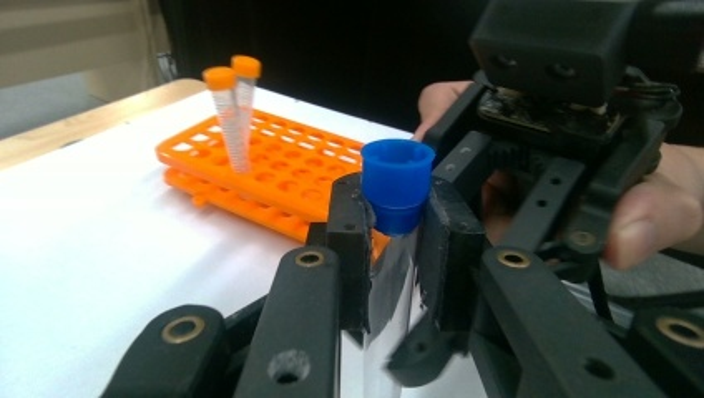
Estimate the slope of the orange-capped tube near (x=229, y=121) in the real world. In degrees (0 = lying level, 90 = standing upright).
82°
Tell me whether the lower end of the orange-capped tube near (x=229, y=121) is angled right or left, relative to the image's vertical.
right
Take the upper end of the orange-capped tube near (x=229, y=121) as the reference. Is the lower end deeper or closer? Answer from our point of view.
deeper
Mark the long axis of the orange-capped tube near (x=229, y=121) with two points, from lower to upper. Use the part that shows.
(x=242, y=172) and (x=216, y=67)
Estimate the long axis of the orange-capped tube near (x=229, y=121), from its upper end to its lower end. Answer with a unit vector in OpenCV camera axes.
[0.02, 0.77, 0.64]
